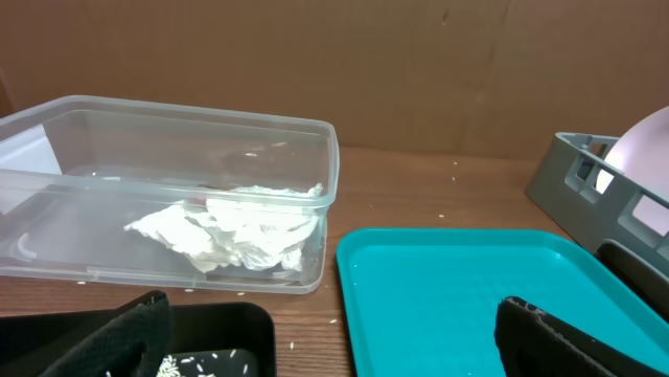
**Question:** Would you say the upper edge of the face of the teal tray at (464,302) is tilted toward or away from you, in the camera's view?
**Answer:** away

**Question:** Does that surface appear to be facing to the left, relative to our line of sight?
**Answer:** no

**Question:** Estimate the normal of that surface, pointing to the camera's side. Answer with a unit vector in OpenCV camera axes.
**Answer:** (0.12, -0.86, -0.50)

